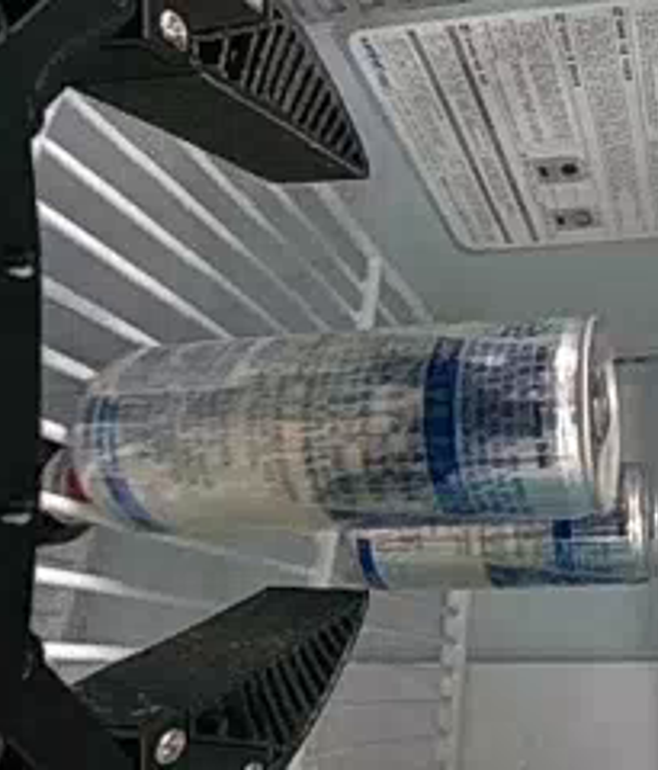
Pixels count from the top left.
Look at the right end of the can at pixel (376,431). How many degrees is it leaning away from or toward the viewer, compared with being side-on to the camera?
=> 30 degrees toward the viewer.
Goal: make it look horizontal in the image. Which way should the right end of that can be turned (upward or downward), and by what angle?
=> Turn it 4 degrees downward.
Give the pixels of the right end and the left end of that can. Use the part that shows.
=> (617,415) and (72,450)
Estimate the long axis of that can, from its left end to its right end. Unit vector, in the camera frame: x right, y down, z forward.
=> [0.86, -0.07, -0.50]
